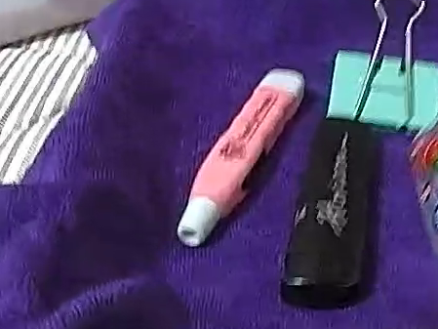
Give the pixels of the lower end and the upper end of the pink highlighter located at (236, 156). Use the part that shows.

(183, 242) and (292, 71)

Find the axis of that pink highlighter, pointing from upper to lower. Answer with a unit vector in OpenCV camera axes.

(-0.39, 0.62, -0.67)

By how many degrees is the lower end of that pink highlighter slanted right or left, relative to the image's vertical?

Left by 32°

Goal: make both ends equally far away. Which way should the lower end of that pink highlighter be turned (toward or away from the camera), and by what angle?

Turn it away from the camera by 45°

